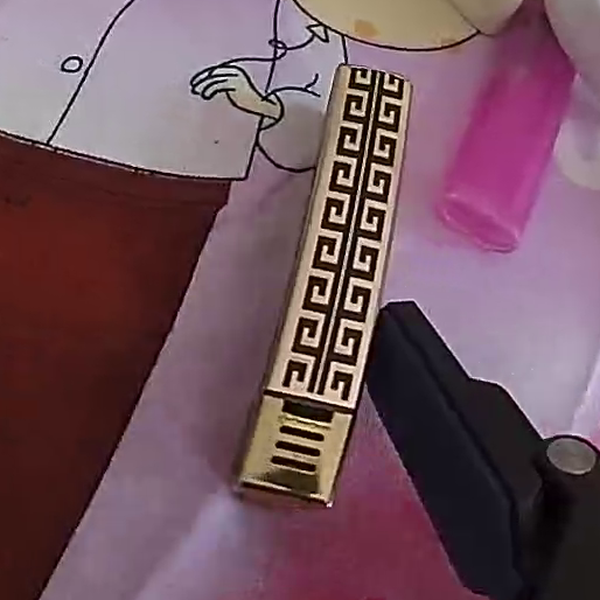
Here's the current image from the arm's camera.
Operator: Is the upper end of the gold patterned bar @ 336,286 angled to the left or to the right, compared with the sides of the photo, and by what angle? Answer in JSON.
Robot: {"direction": "right", "degrees": 13}
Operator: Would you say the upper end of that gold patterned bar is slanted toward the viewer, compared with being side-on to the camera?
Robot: No.
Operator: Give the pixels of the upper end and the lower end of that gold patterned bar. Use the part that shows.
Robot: 377,68 and 279,499
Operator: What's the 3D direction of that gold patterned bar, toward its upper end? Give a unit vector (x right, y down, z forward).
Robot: (0.22, -0.92, 0.33)
